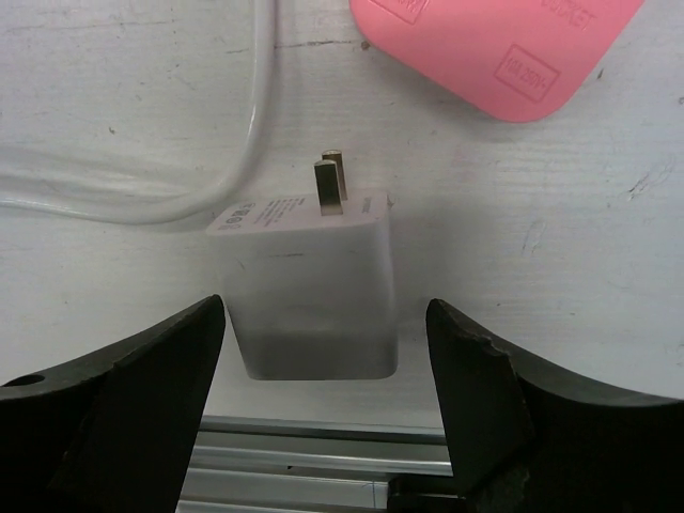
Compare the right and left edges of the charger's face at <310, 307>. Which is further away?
Left.

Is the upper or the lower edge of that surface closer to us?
Upper.

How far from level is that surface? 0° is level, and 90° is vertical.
0°.

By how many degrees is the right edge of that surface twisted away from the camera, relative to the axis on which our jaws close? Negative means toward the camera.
-6

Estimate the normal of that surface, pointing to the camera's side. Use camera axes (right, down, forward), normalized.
x=-0.12, y=0.44, z=-0.89

